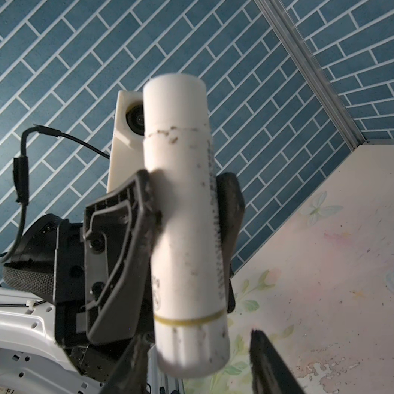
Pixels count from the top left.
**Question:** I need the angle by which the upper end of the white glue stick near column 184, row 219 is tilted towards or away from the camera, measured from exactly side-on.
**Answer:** 2° away from the camera

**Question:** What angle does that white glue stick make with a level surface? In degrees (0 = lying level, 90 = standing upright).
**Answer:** 46°

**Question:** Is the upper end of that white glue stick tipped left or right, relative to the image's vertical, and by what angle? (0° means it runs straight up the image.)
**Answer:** 5° left

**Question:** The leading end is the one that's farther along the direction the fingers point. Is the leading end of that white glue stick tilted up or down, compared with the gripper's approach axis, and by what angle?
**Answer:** 58° up

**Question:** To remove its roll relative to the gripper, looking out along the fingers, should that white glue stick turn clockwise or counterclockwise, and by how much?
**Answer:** Turn it 6° clockwise

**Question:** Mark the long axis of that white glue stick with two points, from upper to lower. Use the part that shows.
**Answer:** column 172, row 74 and column 198, row 377

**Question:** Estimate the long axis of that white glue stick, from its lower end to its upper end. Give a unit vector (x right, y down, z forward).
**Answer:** [-0.09, -0.99, 0.10]

